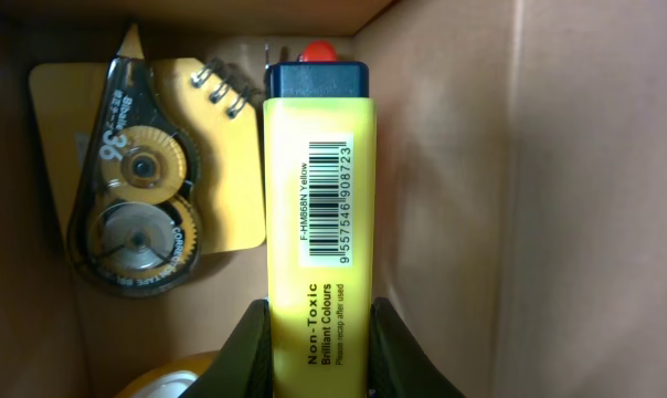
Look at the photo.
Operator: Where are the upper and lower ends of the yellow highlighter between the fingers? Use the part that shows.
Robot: (320,51) and (318,397)
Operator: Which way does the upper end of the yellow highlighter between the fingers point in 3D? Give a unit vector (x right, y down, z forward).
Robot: (0.01, -0.99, -0.12)
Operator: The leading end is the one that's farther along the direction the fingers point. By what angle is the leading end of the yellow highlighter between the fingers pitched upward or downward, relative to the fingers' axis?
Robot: 72° up
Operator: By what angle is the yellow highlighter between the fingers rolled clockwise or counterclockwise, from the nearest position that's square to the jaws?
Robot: 0°
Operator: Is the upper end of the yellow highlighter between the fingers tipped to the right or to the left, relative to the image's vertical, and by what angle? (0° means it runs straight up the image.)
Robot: 0°
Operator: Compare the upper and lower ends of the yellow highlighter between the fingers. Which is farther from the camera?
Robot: lower
